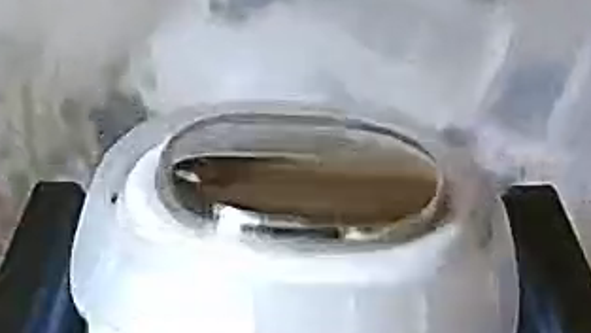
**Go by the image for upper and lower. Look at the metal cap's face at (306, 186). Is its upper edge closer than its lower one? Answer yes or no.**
No

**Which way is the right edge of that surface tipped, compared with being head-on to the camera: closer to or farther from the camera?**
Farther

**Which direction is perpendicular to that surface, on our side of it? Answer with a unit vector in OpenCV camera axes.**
(0.07, -0.89, -0.46)

